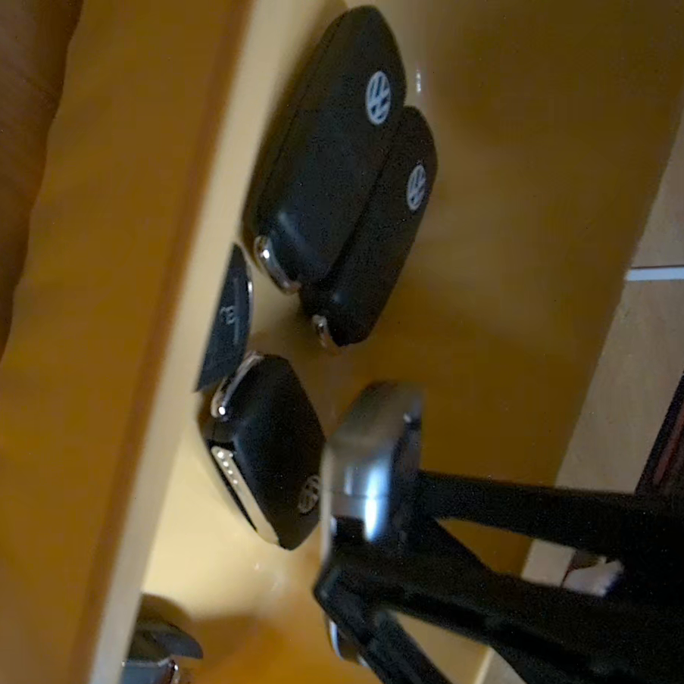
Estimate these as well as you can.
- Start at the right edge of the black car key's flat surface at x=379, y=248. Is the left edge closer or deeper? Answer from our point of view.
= closer
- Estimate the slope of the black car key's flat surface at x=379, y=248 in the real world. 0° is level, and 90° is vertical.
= 2°
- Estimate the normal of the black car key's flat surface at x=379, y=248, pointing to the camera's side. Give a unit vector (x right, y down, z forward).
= [0.88, 0.13, -0.45]
